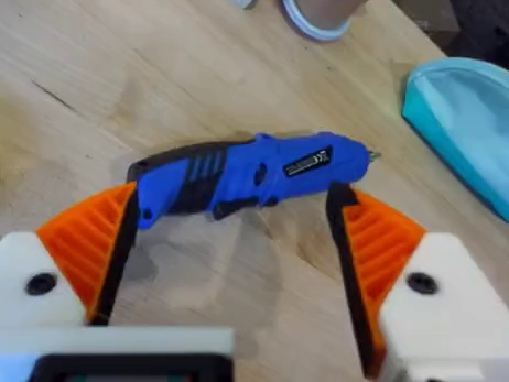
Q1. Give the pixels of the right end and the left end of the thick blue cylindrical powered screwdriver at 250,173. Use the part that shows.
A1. 374,153 and 130,193

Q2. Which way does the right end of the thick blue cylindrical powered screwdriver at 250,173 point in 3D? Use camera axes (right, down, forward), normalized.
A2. (0.86, -0.16, 0.48)

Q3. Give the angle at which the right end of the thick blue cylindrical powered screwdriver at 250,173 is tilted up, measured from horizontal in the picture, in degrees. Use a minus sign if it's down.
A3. 9

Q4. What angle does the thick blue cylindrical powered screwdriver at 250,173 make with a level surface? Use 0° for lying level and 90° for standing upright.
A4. 3°

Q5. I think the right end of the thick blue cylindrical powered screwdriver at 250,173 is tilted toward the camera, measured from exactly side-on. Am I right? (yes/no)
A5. No

